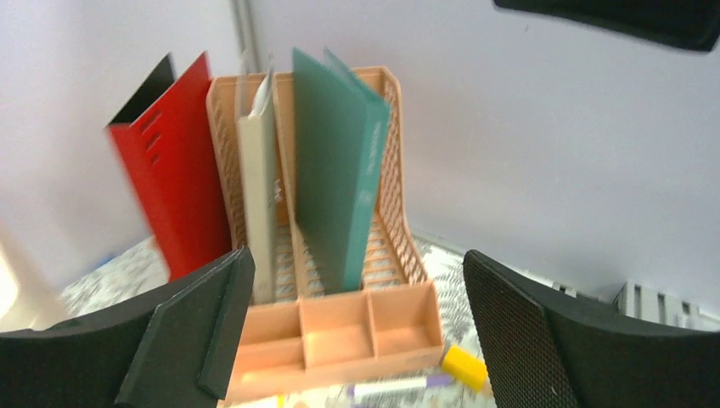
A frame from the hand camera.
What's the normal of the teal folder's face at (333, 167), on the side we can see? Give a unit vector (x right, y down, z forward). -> [-0.91, 0.15, -0.39]
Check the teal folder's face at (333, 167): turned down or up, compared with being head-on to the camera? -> down
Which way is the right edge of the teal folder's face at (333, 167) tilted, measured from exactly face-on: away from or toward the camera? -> toward
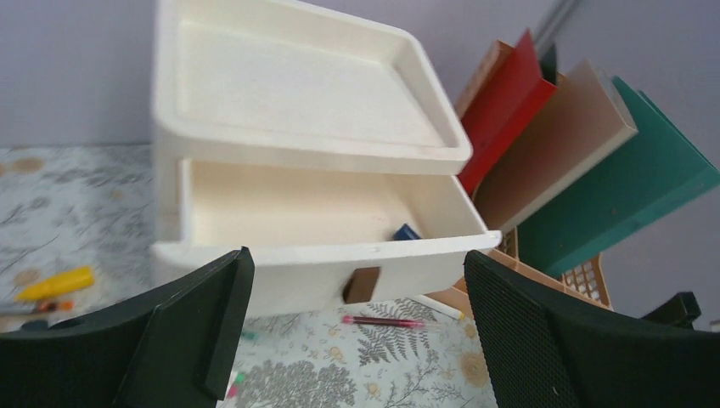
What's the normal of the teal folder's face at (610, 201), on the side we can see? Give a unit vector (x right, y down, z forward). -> [-0.88, -0.39, -0.29]
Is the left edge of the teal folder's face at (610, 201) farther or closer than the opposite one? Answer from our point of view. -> farther
